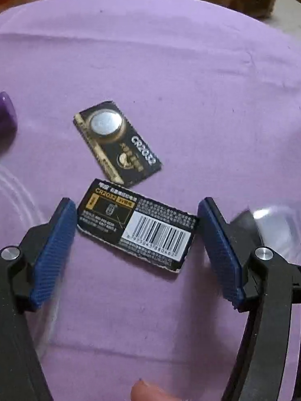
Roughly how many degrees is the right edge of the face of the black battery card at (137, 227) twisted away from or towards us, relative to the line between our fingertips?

Towards by 2 degrees.

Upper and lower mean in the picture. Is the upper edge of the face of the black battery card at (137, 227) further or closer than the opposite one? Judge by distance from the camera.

Further.

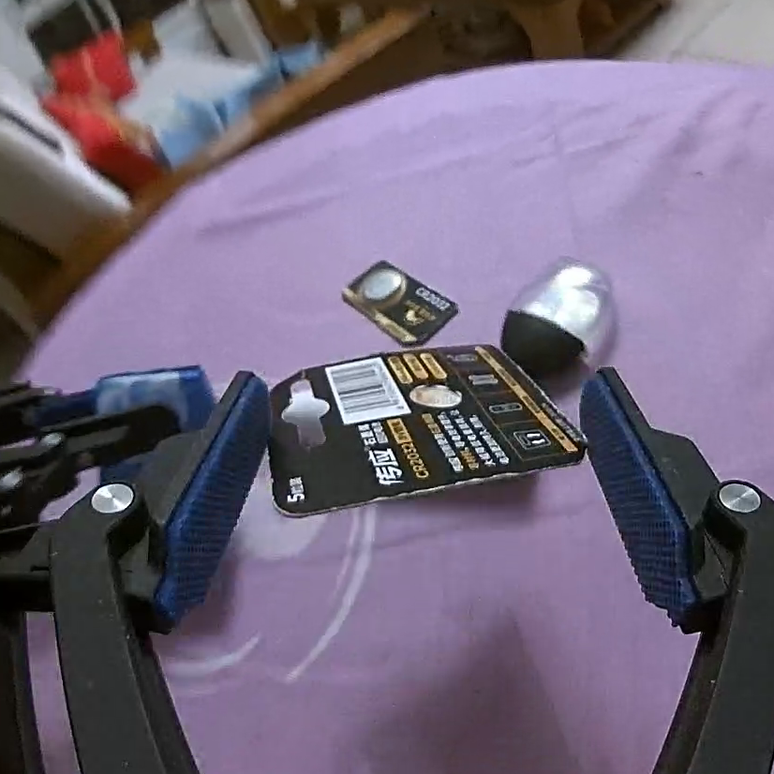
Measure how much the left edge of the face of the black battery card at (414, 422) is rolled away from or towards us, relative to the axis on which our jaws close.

Away by 1 degree.

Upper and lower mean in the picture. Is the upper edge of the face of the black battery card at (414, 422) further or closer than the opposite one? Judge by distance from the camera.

Further.

